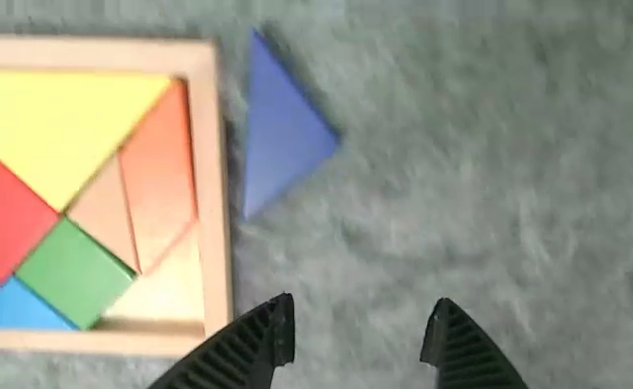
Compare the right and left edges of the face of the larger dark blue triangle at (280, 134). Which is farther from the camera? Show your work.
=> Normal (right, down, forward): [-0.07, 0.23, -0.97]
Result: the left edge
